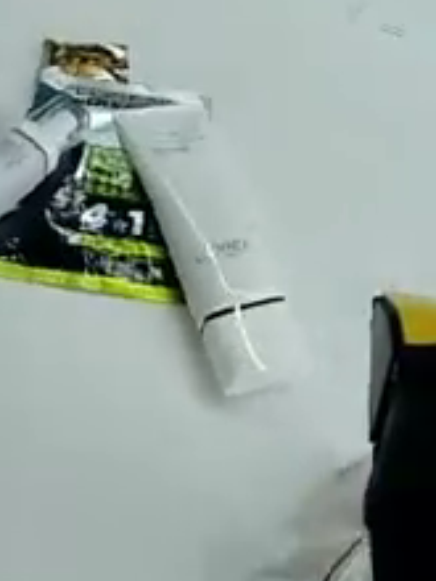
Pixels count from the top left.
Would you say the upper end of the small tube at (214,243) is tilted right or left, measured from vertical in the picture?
Left.

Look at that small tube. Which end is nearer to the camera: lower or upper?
The lower end.

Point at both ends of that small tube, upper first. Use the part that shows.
(154,98) and (270,387)

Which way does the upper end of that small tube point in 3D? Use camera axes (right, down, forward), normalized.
x=-0.31, y=-0.81, z=0.49

